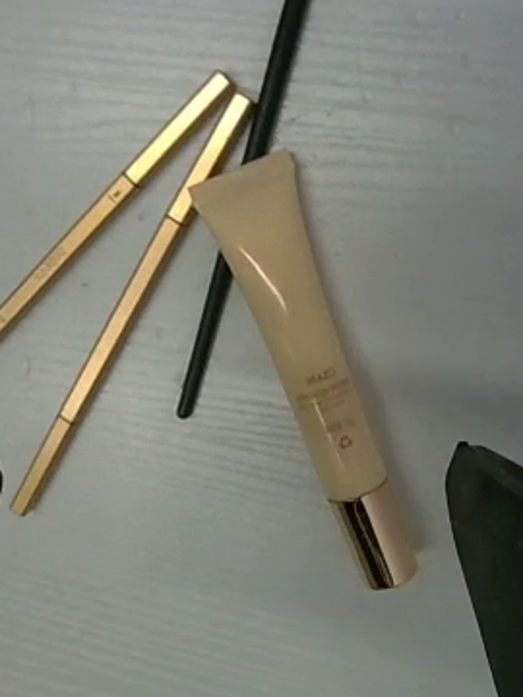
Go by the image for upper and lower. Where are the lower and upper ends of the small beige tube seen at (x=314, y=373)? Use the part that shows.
(x=395, y=585) and (x=235, y=168)
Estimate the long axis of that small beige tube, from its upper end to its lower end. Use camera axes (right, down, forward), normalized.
(0.36, 0.93, 0.01)
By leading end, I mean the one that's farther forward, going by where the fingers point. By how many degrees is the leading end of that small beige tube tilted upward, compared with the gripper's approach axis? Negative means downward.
41
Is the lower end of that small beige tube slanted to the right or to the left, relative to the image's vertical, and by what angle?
right by 21°
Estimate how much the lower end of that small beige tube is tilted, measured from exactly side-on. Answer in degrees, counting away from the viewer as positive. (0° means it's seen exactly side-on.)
4
